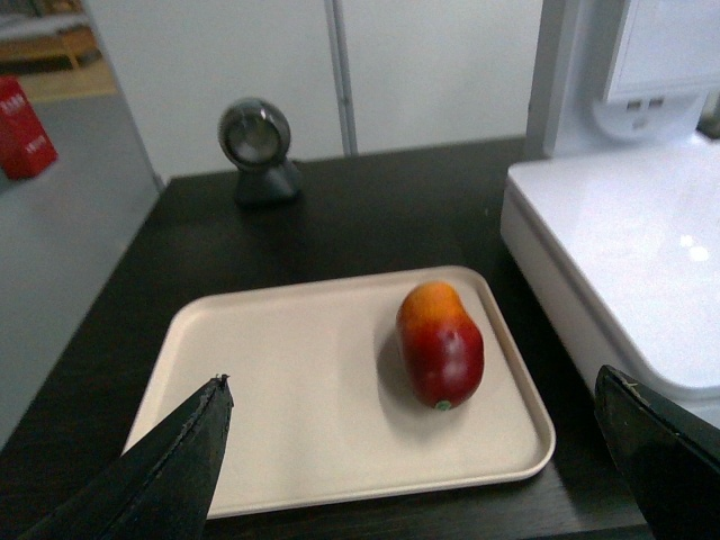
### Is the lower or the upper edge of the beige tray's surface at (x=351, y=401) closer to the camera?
Lower

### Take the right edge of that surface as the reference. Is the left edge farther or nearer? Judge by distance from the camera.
Farther

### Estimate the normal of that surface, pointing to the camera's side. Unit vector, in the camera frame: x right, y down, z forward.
x=-0.12, y=-0.79, z=-0.61

